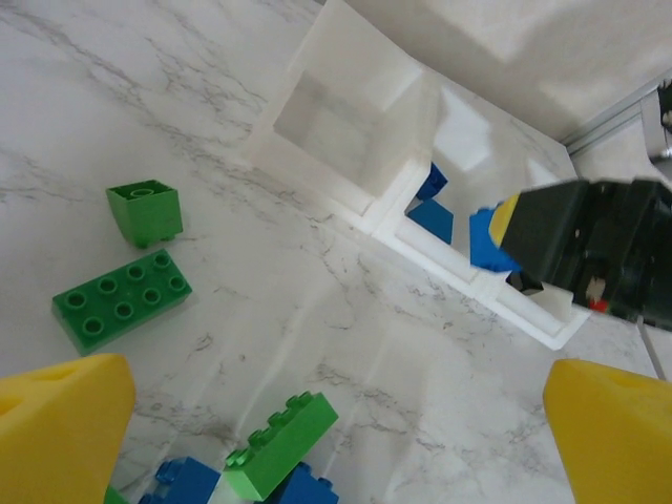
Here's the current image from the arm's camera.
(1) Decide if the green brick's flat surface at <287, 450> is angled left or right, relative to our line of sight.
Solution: right
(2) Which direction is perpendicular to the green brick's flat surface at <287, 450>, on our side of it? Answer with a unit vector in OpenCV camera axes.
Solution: (0.54, -0.42, -0.73)
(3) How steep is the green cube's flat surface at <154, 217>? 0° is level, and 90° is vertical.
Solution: 46 degrees
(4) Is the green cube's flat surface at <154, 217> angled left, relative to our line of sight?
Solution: no
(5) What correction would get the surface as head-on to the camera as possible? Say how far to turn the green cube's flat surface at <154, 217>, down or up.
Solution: turn it 18 degrees up
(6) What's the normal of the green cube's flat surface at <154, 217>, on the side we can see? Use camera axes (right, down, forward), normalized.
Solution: (0.73, 0.33, -0.60)
